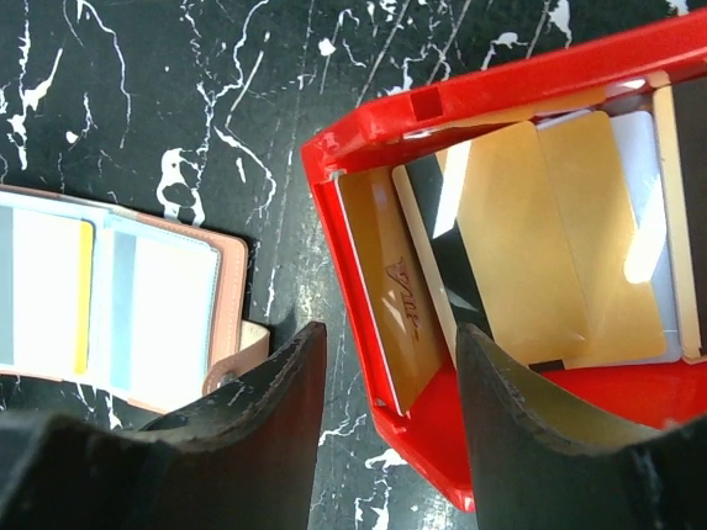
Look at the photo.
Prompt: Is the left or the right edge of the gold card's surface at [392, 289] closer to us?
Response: Left

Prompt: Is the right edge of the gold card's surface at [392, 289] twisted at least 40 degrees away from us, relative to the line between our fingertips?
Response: Yes

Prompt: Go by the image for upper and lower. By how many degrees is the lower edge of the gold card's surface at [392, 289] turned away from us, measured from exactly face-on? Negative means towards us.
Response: -6

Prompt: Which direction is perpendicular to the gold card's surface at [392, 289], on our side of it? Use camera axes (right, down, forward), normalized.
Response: x=0.76, y=-0.09, z=-0.65

